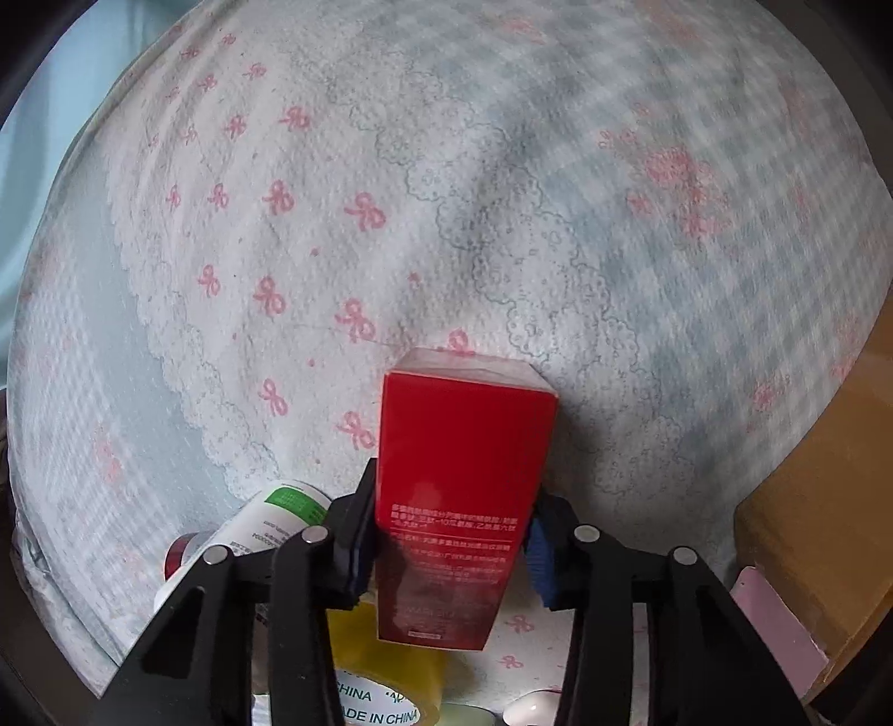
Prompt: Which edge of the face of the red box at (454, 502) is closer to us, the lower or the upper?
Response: The upper edge.

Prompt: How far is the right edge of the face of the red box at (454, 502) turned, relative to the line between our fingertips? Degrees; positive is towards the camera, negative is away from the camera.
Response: 2

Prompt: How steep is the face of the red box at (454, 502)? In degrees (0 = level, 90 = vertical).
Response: 5 degrees.

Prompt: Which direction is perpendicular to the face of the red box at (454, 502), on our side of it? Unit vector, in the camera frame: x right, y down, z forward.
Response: x=-0.03, y=0.18, z=-0.98

